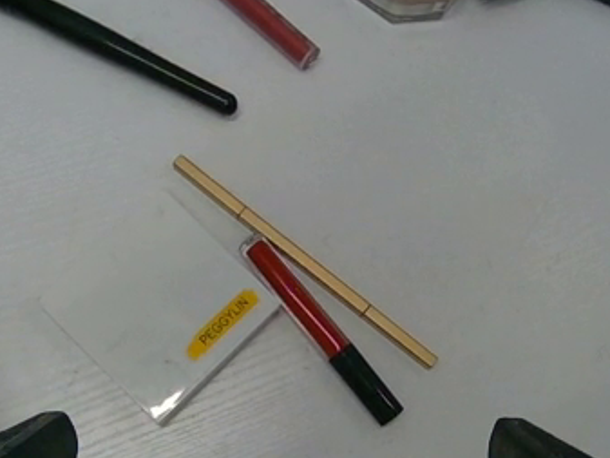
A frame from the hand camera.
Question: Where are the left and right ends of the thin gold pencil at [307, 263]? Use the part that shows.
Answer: [175, 159] and [434, 364]

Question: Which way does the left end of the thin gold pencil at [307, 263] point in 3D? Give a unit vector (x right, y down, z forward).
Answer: x=-0.78, y=-0.61, z=0.14

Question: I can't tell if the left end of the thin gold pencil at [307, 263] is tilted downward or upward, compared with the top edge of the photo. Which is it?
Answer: Upward.

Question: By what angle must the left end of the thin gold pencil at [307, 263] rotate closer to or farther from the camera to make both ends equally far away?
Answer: Turn it closer to the camera by 6 deg.

